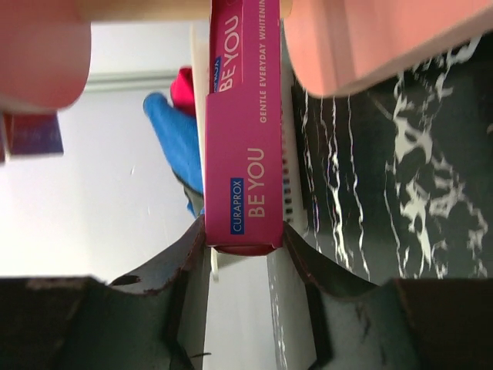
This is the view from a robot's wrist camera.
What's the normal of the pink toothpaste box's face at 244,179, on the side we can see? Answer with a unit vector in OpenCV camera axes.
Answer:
x=0.08, y=-0.10, z=-0.99
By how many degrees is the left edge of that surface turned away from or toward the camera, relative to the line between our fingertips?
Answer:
Toward the camera by 5 degrees.
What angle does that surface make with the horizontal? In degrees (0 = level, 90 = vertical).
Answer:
89 degrees.
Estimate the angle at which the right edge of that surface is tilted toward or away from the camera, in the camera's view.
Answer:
Away from the camera by 4 degrees.
